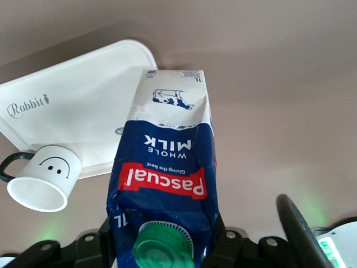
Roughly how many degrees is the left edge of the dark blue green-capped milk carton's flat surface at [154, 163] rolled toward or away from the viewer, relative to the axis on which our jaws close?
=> toward the viewer by 7 degrees
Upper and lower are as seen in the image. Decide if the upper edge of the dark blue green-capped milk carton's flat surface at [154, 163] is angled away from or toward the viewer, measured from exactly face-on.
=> away from the viewer
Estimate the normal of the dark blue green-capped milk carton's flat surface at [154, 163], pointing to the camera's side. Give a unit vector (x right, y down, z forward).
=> (0.12, -0.77, -0.63)
